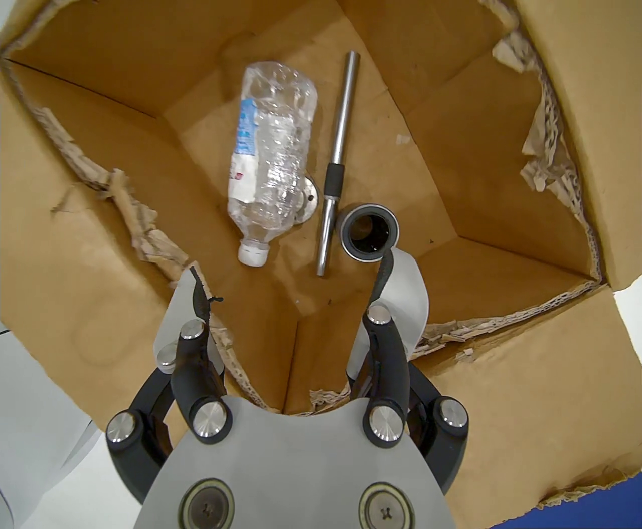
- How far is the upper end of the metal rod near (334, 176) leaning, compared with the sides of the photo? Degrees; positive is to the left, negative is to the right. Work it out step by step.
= Ends: upper (352, 50); lower (319, 275)
Result: -8
